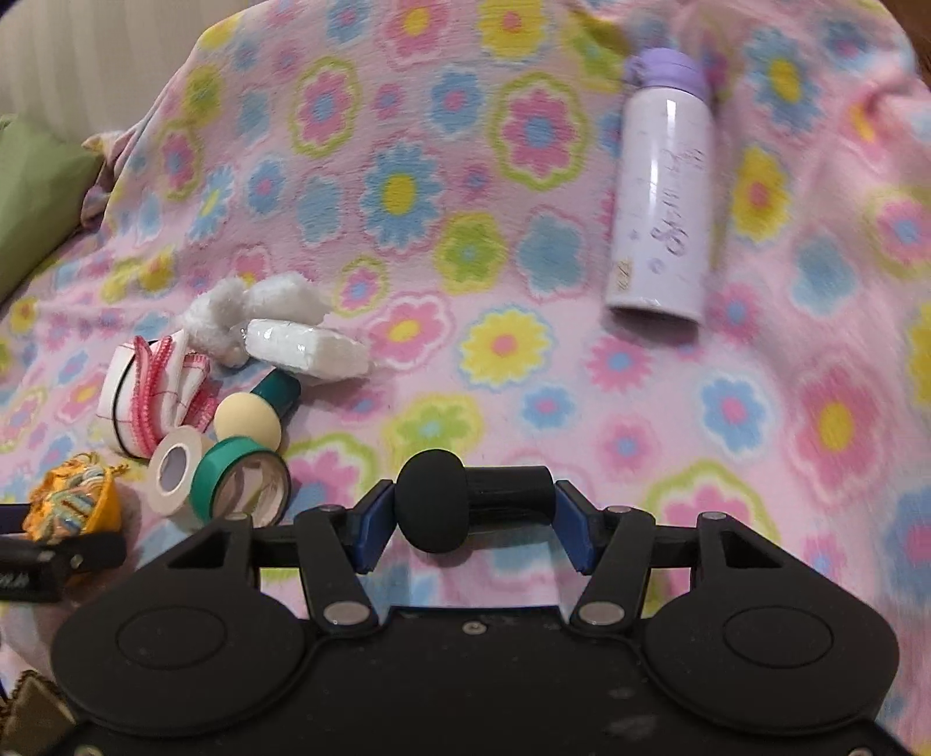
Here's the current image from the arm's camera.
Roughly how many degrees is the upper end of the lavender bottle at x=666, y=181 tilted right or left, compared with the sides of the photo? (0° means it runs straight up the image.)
Right by 3°
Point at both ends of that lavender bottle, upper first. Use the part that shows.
x=668, y=48 and x=652, y=317
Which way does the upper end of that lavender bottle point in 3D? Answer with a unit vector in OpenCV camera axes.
(0.18, -0.98, -0.05)
